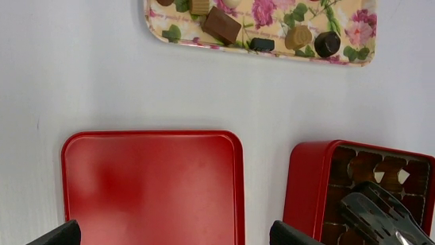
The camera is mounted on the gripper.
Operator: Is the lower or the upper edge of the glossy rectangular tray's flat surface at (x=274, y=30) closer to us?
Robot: Lower
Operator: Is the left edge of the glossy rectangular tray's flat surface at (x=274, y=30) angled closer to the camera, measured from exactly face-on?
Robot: Yes
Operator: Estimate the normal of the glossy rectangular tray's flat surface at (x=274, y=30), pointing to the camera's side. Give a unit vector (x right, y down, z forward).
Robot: [0.46, -0.08, -0.89]
